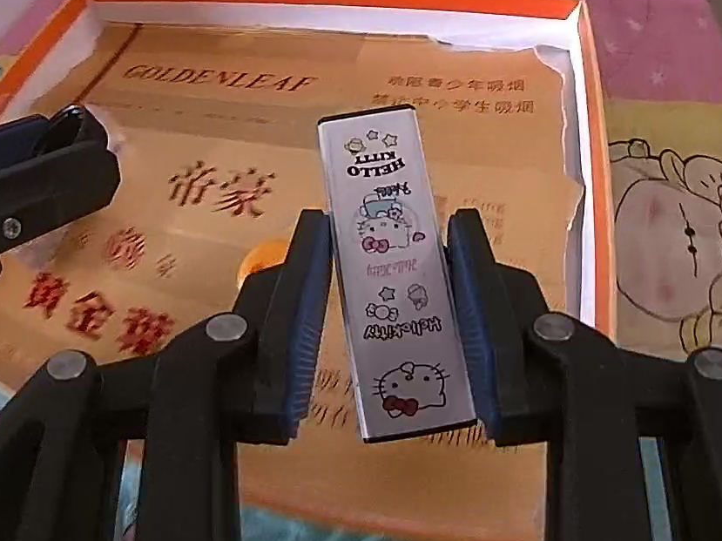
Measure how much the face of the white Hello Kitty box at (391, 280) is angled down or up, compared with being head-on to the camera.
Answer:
9 deg up
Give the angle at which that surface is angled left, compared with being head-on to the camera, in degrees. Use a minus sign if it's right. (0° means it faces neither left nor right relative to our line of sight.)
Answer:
3
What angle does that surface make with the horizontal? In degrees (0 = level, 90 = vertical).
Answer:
17 deg
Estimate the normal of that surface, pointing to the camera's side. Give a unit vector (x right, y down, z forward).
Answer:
(-0.10, -0.17, -0.98)
